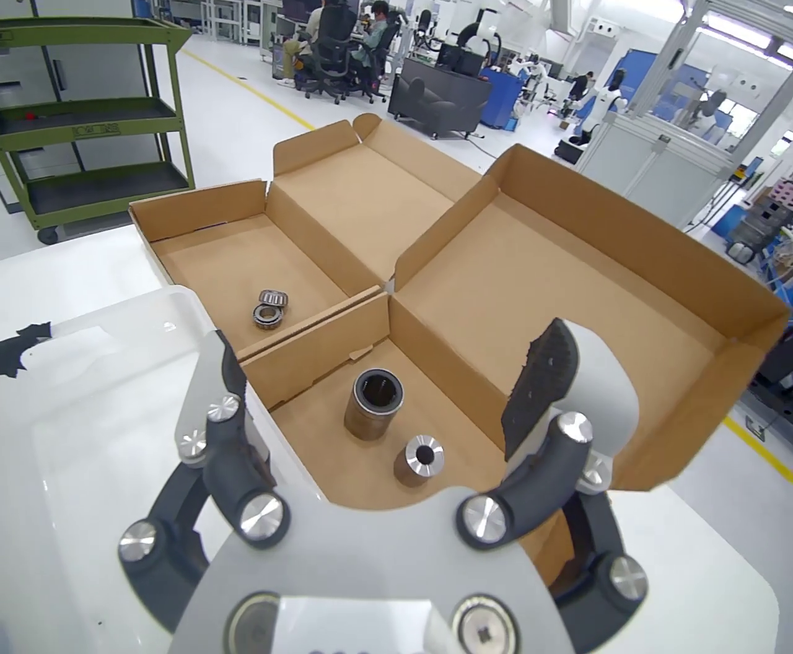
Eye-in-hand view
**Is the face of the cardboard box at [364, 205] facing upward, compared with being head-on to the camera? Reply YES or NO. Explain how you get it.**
Normal (right, down, forward): (0.06, -0.49, -0.87)
Result: YES

